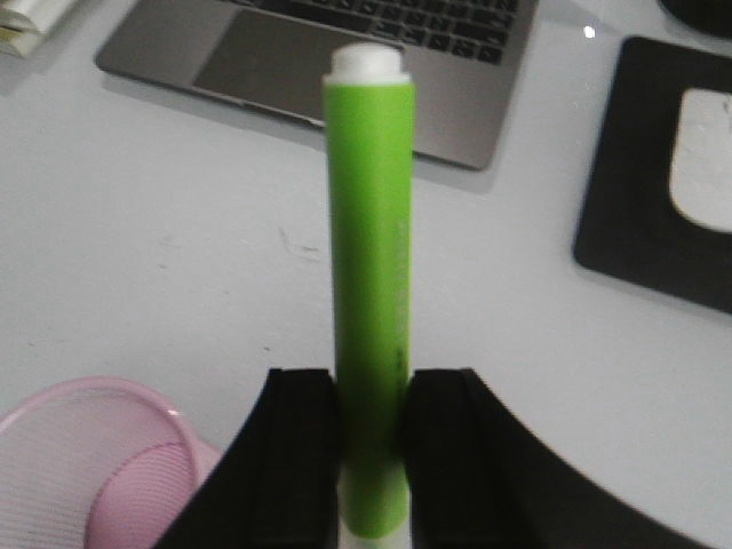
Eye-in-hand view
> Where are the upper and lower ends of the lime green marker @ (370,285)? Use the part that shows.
(371,43) and (370,538)
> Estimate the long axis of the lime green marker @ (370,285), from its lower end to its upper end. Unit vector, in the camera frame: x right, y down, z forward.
[0.00, -0.91, -0.41]
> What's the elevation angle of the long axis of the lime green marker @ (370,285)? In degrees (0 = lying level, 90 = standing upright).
52 degrees
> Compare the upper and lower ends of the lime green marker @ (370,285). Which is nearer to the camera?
the upper end
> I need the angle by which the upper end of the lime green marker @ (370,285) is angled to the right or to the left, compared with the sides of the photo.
0 degrees
